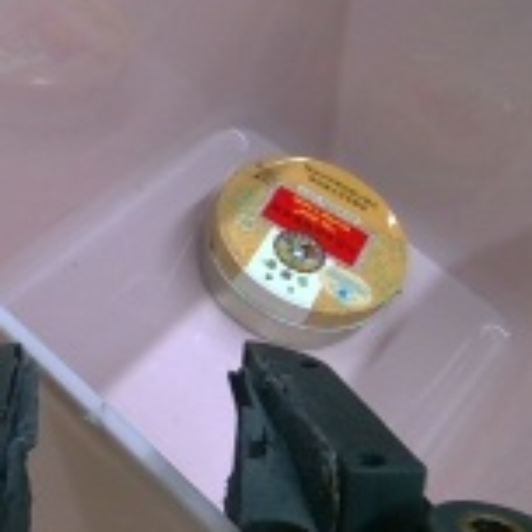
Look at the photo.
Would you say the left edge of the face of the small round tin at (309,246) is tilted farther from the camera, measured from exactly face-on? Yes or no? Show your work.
Normal (right, down, forward): x=0.32, y=-0.58, z=-0.75
Result: No.
